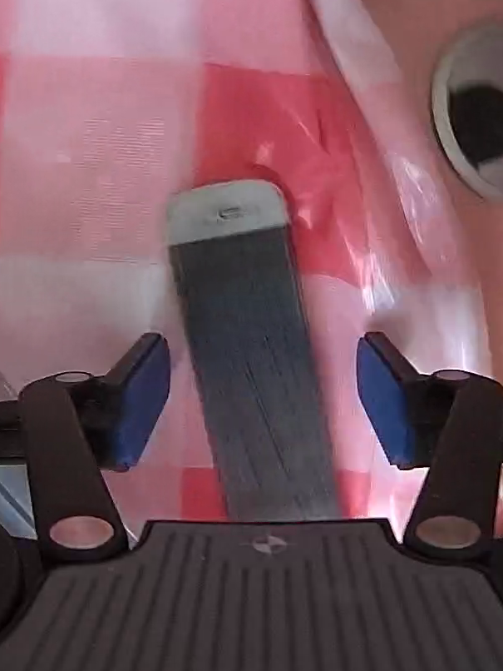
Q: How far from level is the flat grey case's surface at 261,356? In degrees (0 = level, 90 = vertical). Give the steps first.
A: Normal (right, down, forward): x=0.01, y=0.15, z=-0.99
Up: x=0.11, y=0.19, z=-0.98
Result: 6 degrees
